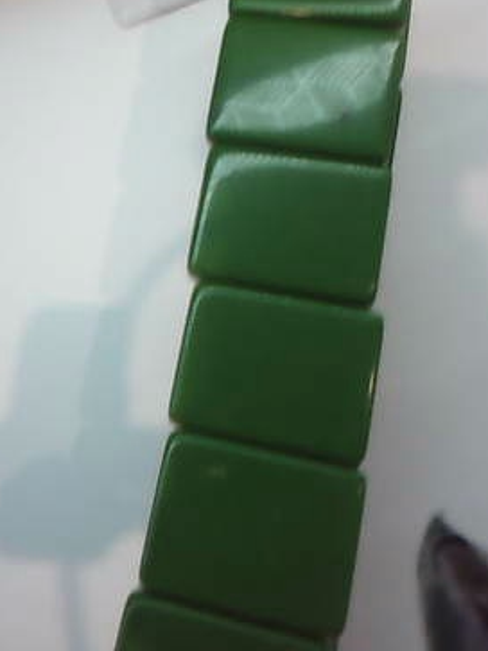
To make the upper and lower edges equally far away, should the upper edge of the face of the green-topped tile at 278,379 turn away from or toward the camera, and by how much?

turn it 3° toward the camera

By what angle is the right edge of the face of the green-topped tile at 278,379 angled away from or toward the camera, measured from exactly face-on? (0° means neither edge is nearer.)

1° toward the camera

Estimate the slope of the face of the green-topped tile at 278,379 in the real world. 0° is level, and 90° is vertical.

1°

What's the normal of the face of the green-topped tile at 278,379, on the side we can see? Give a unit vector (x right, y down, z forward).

(-0.06, -0.12, -0.99)

